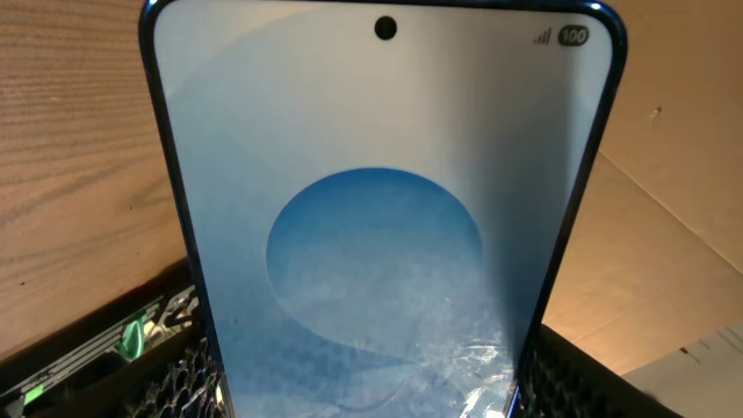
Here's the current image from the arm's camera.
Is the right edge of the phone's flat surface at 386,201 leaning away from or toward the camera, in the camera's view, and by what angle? Away by 2 deg
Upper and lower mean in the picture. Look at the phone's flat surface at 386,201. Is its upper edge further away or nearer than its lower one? Nearer
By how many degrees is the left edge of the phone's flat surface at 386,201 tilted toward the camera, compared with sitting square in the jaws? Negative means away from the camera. 1
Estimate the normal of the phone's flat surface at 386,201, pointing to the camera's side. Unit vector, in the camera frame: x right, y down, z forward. (0.00, 0.41, -0.91)
